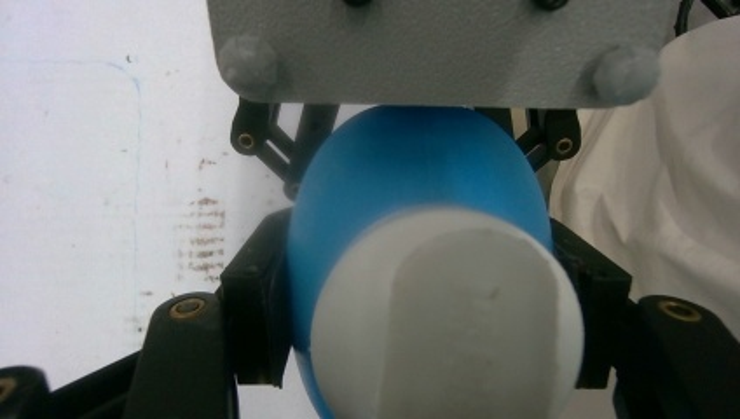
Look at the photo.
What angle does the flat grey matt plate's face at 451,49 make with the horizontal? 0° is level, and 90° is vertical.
26°.

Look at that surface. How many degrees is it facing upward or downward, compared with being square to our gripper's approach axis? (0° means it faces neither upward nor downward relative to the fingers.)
8° down.

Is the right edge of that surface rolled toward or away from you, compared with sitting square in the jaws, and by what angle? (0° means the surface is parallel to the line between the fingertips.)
1° away.

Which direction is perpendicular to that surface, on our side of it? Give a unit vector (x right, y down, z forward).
[0.02, 0.44, -0.90]

